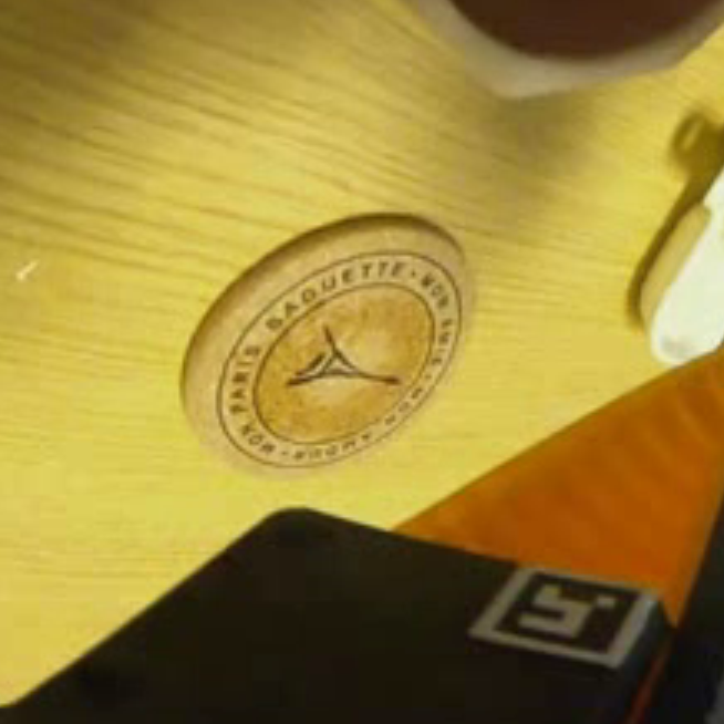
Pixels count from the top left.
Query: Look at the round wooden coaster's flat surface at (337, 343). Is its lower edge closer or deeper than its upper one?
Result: Deeper.
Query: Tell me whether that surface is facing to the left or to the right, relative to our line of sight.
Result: Right.
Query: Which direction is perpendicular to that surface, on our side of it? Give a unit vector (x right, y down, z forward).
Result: (0.65, 0.55, -0.53)
